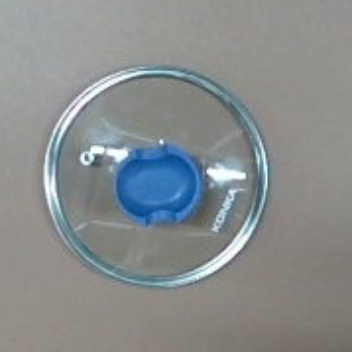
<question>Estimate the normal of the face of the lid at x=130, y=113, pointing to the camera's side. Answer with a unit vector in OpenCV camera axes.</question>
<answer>(0.02, 0.08, -1.00)</answer>
